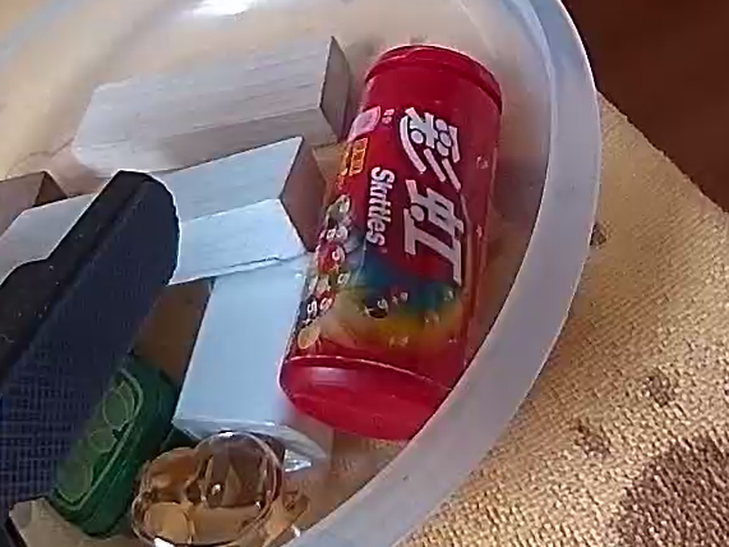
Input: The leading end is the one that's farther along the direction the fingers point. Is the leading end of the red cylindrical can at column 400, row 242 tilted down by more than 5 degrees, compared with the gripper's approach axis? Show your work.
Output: Ends: upper column 442, row 47; lower column 359, row 436
Axis, lower to upper (right, down, forward): x=0.21, y=-0.84, z=0.51
Fingers: x=0.15, y=-0.62, z=0.77
Result: no
